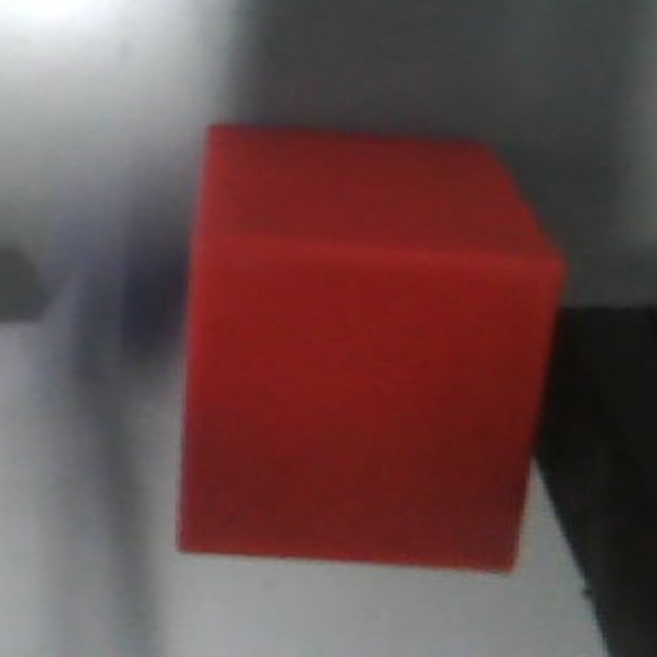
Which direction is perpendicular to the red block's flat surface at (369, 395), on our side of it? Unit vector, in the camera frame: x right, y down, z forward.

x=0.05, y=0.41, z=-0.91

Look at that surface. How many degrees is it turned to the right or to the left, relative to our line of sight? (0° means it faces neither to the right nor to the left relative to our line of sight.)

to the right by 5 deg

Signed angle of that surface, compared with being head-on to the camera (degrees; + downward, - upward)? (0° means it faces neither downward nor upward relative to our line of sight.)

28

